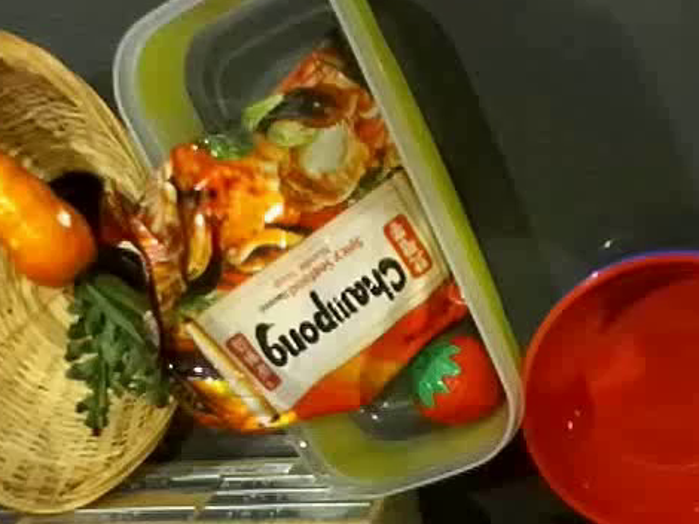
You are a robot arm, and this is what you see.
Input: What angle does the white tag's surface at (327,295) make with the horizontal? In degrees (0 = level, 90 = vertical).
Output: 41 degrees.
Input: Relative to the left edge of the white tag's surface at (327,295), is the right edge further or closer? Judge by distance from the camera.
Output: Further.
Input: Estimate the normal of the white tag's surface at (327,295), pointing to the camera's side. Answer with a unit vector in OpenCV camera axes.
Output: x=0.33, y=-0.12, z=-0.94
